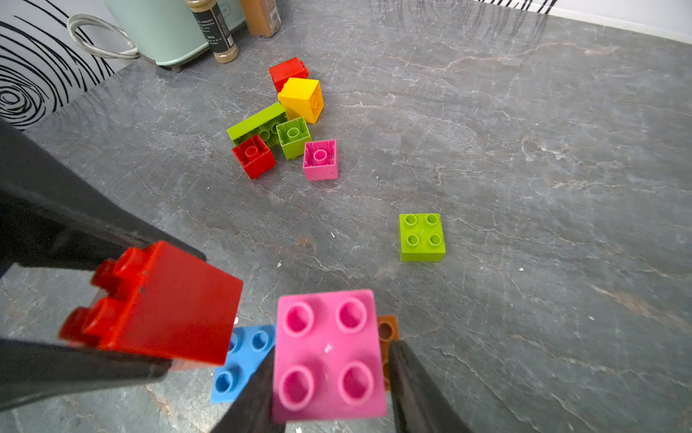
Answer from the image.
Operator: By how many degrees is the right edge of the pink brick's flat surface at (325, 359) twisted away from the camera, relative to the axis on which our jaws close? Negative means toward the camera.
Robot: -6
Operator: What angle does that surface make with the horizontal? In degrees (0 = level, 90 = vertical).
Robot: 1°
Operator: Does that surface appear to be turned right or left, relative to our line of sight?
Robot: left
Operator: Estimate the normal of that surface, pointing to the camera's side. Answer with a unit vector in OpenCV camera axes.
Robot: [-0.08, -0.50, -0.86]
